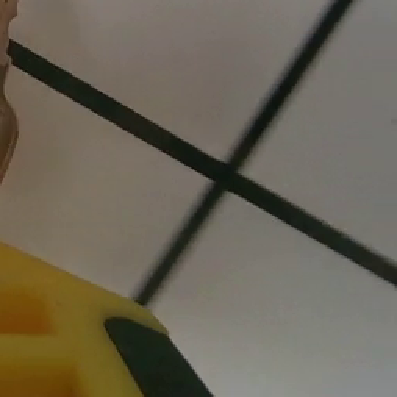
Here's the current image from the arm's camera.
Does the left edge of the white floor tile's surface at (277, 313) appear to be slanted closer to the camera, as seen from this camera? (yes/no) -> yes
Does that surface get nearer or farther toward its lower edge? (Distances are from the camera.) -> farther
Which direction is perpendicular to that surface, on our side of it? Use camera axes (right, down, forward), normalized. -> [0.40, 0.36, -0.84]
